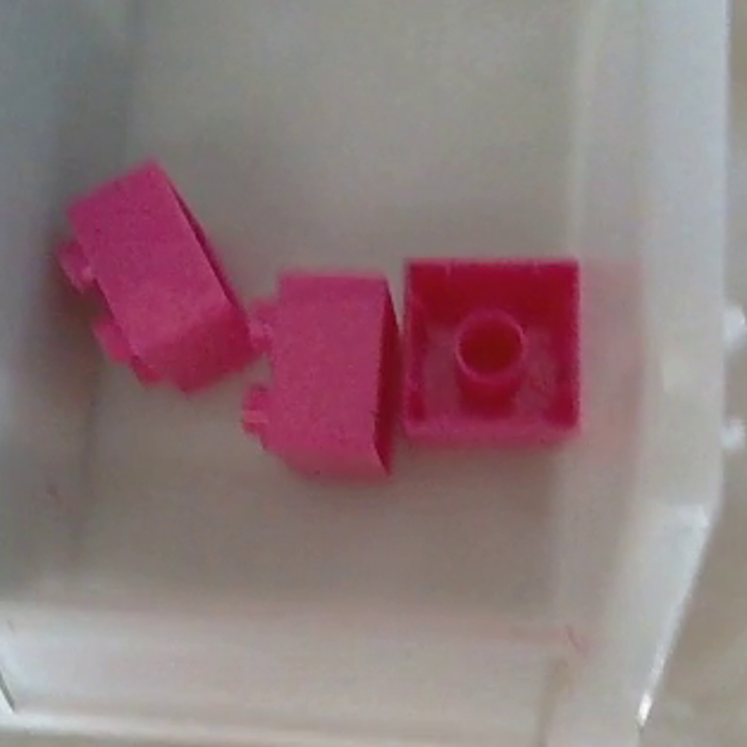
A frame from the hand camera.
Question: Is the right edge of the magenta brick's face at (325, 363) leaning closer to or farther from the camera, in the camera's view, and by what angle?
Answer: Closer by 7 deg.

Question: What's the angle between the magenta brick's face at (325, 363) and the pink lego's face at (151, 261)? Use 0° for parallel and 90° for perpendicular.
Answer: 1 deg.

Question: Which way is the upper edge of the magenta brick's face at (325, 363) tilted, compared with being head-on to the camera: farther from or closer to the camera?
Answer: Farther.

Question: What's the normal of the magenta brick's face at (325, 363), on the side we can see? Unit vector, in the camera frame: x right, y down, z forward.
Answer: [-0.07, -0.27, -0.96]

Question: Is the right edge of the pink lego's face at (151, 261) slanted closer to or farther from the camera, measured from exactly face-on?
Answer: Closer.

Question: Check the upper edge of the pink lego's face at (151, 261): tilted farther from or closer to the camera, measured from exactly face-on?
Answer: Farther.

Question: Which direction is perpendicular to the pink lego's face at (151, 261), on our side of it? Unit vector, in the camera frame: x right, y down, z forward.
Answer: [-0.09, -0.28, -0.96]

